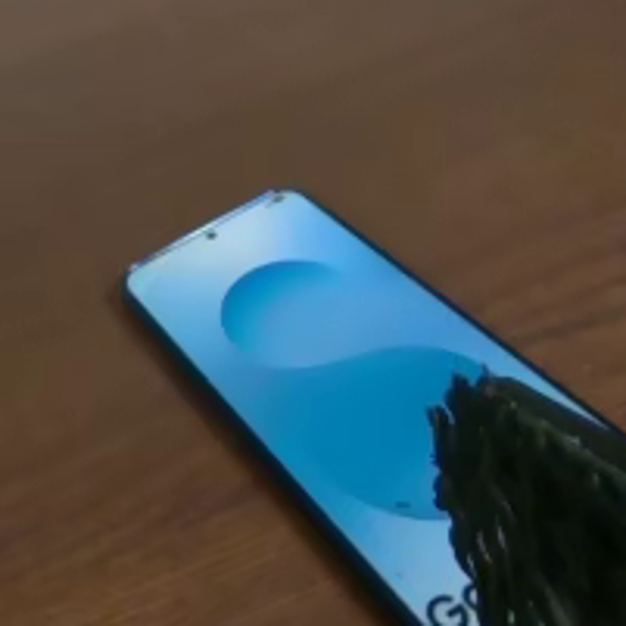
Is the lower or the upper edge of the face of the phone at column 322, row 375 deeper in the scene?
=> Upper.
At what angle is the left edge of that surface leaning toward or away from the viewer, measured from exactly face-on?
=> Away by 6°.
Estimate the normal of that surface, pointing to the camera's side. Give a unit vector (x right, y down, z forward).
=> x=-0.09, y=-0.68, z=-0.73
